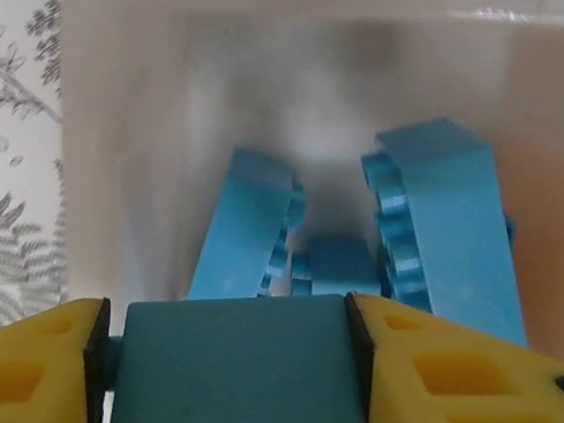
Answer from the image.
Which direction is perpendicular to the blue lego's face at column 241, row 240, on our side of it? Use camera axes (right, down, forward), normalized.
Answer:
x=-0.01, y=0.32, z=-0.95
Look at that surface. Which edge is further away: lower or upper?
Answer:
lower
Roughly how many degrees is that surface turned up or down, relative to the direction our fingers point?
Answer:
16 deg up
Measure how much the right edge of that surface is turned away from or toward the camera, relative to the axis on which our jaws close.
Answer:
7 deg toward
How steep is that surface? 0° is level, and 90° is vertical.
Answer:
2 deg
